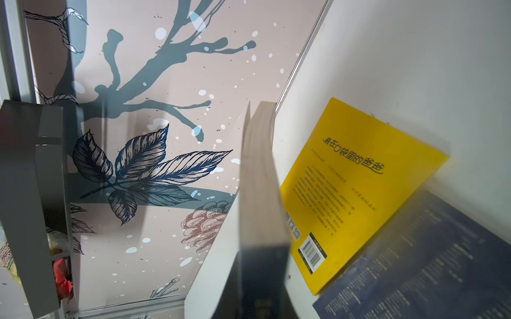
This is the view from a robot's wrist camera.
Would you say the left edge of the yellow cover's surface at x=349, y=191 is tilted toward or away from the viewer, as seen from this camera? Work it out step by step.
Normal (right, down, forward): x=-0.84, y=-0.15, z=-0.53
Result: Away
